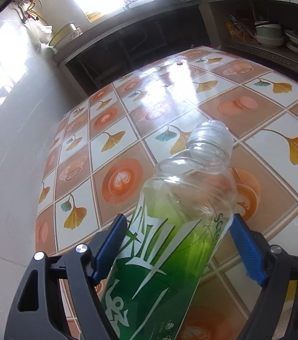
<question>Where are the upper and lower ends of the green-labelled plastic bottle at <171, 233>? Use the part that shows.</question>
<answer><219, 121> and <118, 339></answer>
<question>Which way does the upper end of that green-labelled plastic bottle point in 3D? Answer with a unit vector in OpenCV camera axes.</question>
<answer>x=0.47, y=-0.77, z=0.42</answer>
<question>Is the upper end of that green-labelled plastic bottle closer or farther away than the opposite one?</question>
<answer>farther away</answer>
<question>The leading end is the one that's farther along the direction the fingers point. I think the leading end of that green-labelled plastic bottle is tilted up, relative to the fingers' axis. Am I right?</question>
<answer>yep</answer>
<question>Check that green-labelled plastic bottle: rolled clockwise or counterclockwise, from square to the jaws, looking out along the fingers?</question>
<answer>clockwise</answer>
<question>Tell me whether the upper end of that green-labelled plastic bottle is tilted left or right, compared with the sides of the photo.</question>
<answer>right</answer>
